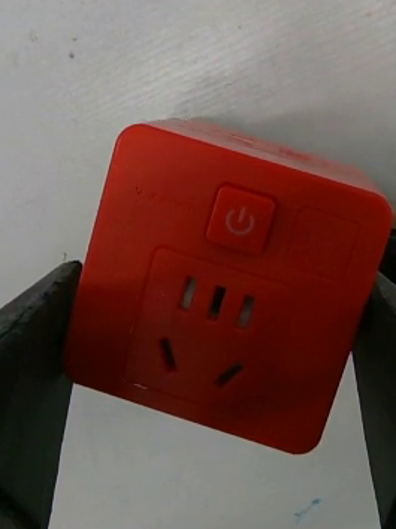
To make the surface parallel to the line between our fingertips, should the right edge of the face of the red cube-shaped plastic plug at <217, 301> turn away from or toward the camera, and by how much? turn it away from the camera by 4°
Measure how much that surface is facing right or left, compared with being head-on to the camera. left by 6°
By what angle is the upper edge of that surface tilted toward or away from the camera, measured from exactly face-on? toward the camera by 15°
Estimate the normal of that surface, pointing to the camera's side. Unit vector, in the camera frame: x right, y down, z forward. x=-0.14, y=0.19, z=-0.97
